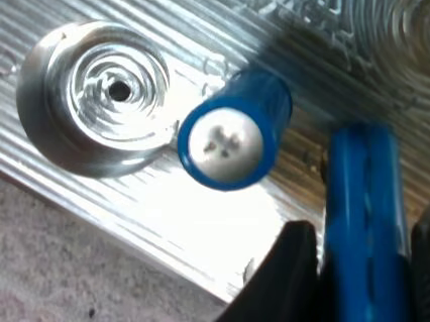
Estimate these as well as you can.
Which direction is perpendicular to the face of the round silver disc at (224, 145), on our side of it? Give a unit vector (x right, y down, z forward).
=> x=-0.15, y=0.22, z=-0.96
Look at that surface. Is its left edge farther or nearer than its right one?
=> farther
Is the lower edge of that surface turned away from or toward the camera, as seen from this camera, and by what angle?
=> 12 degrees away from the camera
